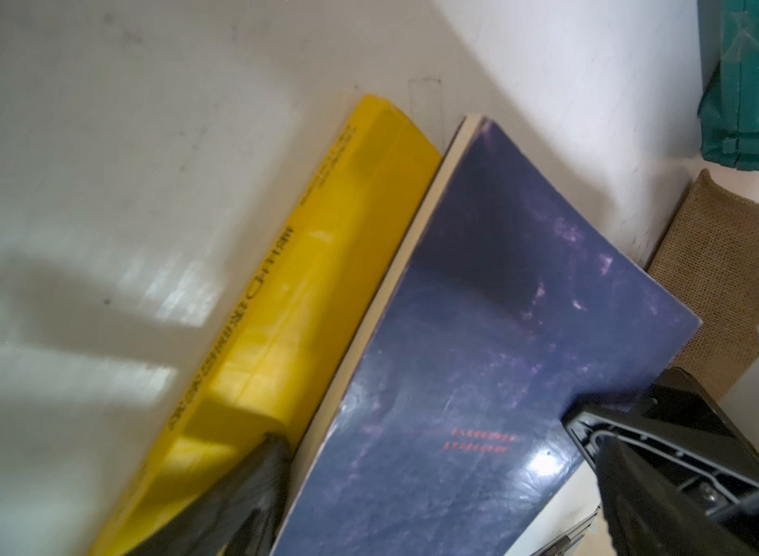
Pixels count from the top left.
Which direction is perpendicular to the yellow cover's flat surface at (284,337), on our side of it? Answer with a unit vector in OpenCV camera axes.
(0.35, 0.38, -0.86)
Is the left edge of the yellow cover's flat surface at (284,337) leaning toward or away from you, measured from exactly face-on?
Toward
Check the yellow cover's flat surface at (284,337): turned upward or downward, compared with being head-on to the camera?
Down
